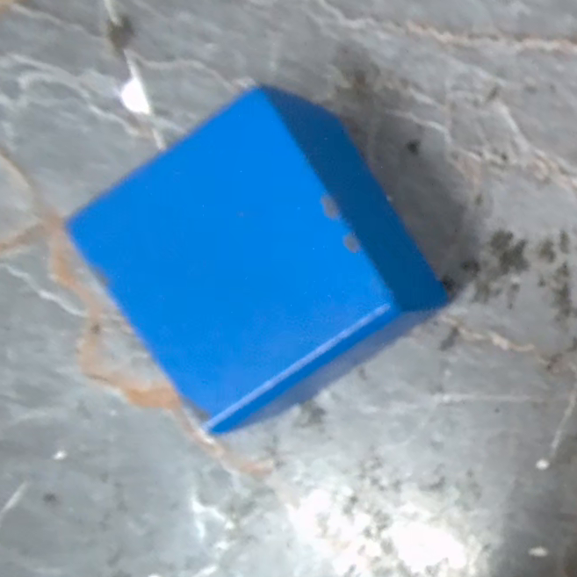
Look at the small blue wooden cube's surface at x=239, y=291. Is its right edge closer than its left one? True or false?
true

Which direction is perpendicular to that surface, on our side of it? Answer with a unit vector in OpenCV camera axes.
x=-0.57, y=0.04, z=-0.82

